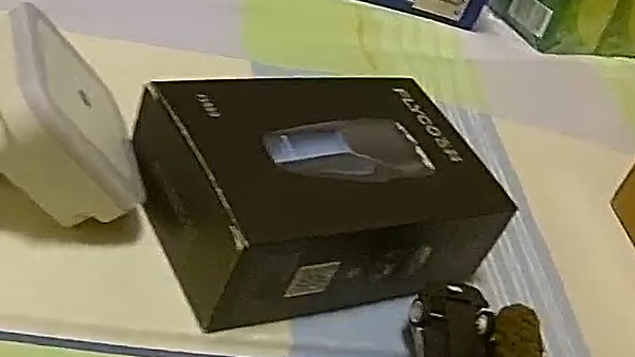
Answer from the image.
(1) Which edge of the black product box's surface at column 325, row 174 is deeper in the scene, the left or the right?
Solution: right
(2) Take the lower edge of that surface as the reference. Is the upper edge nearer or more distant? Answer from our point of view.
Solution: more distant
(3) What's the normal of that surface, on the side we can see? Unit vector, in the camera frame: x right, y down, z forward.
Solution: x=0.38, y=-0.70, z=-0.60
